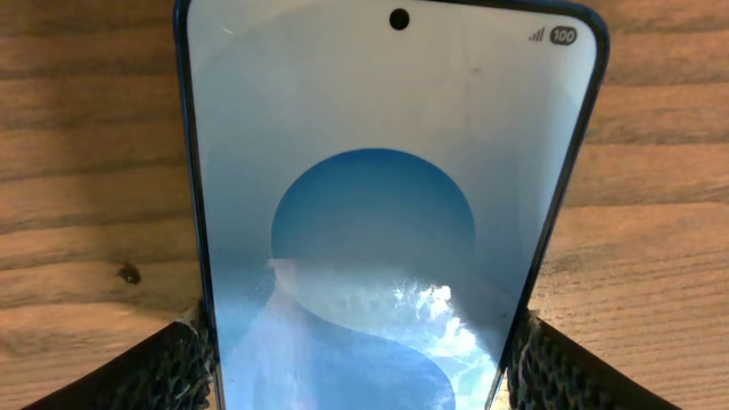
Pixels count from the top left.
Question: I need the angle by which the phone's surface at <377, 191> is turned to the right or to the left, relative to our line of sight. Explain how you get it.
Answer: Normal (right, down, forward): [0.03, 0.40, -0.92]
Result: right by 4°

